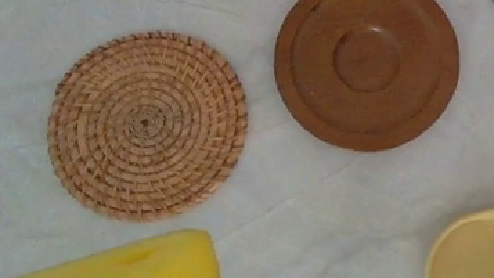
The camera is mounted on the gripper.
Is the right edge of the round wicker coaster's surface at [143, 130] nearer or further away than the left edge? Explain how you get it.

Normal (right, down, forward): x=-0.21, y=-0.05, z=-0.98
Result: nearer

